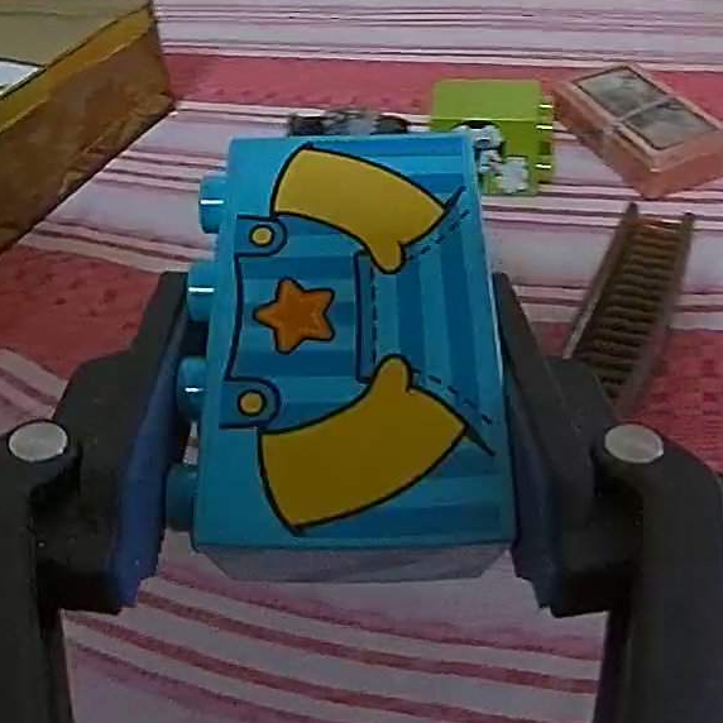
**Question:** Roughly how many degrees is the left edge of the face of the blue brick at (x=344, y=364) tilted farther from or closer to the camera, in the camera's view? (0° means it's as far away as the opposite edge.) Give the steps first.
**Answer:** Normal (right, down, forward): (-0.01, -0.42, -0.91)
Result: 2° farther from the camera

